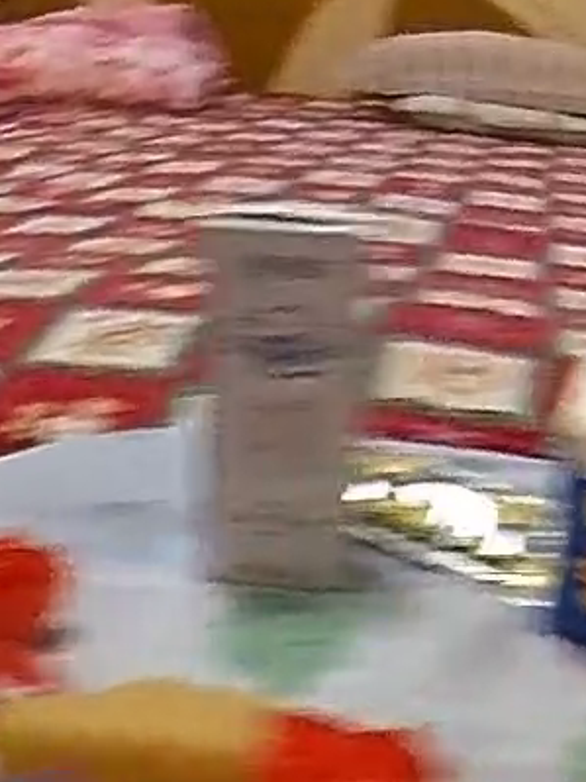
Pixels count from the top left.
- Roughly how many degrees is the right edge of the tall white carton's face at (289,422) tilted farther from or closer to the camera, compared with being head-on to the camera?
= 1° closer to the camera
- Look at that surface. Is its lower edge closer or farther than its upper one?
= farther
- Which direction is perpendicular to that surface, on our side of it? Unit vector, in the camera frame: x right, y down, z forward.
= x=-0.01, y=0.28, z=-0.96
